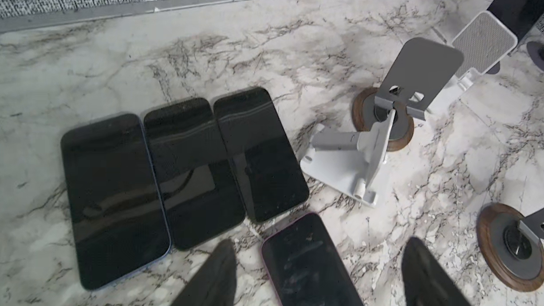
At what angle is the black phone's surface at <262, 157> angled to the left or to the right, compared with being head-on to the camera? 7° to the right.
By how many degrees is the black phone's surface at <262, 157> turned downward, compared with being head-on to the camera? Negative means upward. -20
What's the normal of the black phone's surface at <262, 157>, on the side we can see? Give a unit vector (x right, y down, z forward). [0.13, -0.35, -0.93]
